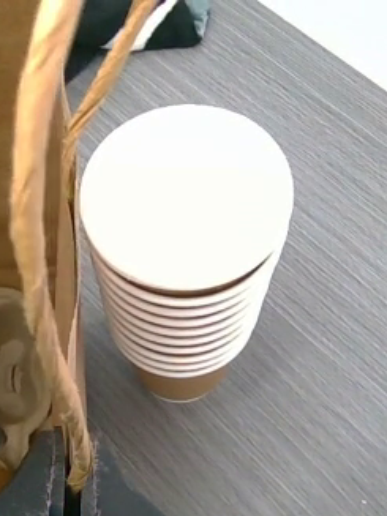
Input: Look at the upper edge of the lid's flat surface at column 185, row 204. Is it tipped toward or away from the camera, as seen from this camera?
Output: away from the camera
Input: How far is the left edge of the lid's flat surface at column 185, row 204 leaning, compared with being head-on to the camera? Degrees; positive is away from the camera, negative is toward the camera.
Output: 0
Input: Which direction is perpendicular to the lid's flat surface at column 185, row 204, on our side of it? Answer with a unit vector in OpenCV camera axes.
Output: [0.01, -0.48, -0.88]
